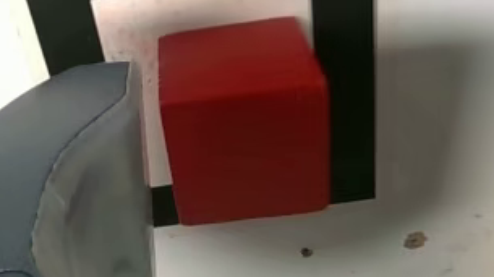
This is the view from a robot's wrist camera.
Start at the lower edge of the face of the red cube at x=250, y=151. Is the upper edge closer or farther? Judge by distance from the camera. closer
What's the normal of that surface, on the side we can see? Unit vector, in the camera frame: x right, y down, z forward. (0.10, 0.56, -0.83)
